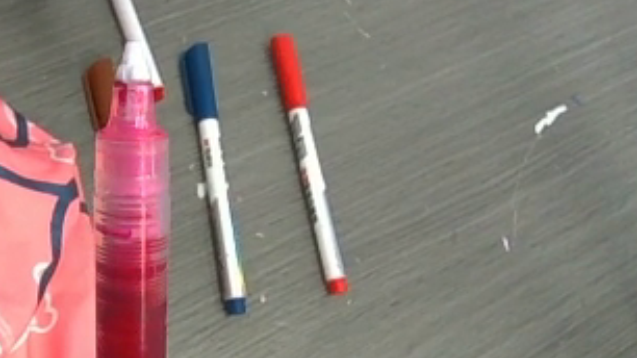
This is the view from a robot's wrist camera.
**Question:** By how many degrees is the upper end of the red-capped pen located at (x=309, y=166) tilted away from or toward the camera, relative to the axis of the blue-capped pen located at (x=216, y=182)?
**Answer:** 2° toward the camera

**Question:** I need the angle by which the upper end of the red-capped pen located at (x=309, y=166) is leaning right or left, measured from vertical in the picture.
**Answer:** 12° left

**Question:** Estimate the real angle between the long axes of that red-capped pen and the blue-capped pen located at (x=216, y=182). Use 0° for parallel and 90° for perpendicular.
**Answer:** 3°

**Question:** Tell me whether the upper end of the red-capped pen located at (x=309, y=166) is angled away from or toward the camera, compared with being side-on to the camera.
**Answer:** away from the camera

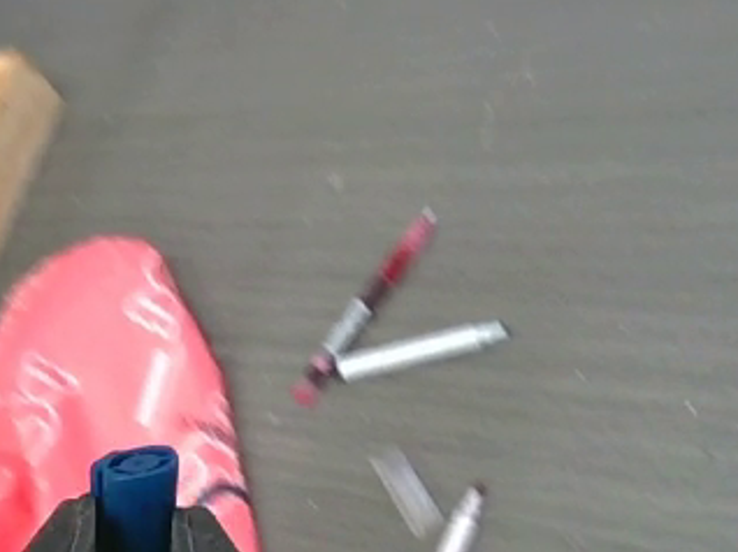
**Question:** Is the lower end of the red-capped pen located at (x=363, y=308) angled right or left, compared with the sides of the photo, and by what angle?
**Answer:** 37° left

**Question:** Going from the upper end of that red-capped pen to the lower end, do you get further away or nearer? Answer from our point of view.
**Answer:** nearer

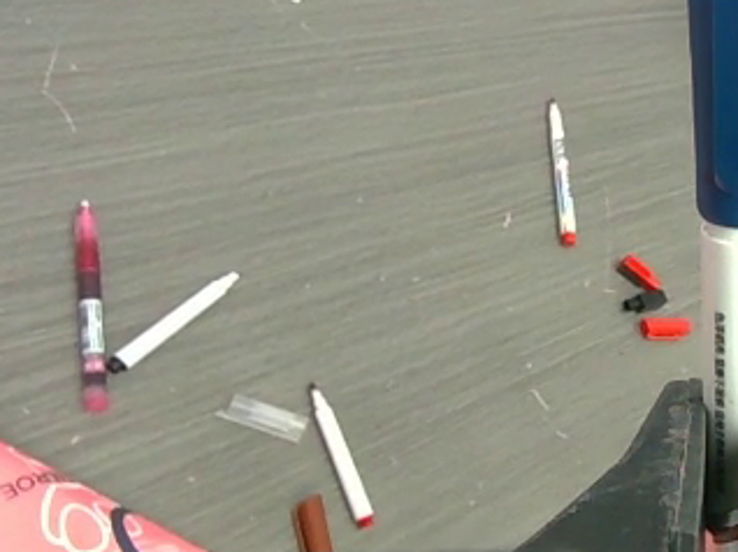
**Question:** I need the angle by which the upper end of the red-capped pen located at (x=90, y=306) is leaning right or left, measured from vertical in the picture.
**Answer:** 3° left

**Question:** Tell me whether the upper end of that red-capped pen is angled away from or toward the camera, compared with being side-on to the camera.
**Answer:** away from the camera

